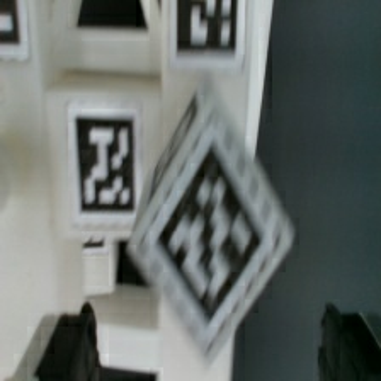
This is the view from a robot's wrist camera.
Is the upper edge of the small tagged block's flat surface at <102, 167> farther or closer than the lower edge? closer
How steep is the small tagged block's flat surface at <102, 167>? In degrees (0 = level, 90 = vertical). 4°
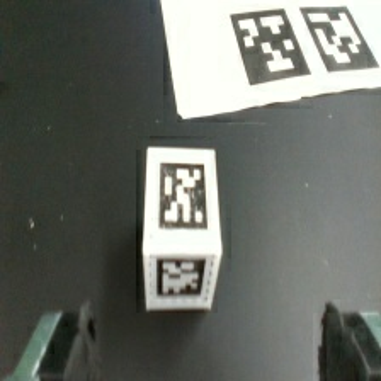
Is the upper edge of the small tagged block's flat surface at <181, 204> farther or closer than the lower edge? farther
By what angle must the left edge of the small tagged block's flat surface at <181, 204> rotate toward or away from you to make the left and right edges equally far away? turn it away from me by 3°
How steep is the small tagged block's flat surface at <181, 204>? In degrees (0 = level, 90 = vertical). 1°
